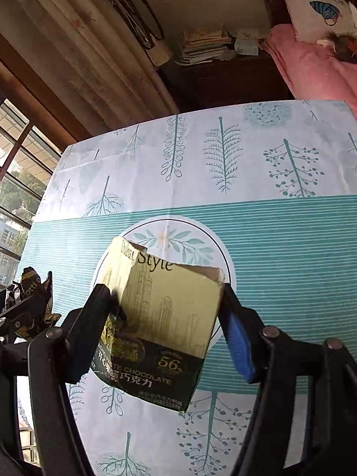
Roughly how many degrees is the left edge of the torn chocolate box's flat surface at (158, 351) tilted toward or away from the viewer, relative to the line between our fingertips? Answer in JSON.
{"direction": "away", "degrees": 9}
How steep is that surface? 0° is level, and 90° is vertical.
30°
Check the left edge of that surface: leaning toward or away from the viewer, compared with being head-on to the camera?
away
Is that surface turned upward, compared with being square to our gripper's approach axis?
yes
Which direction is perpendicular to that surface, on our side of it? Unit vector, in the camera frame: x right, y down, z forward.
(-0.08, 0.05, -1.00)
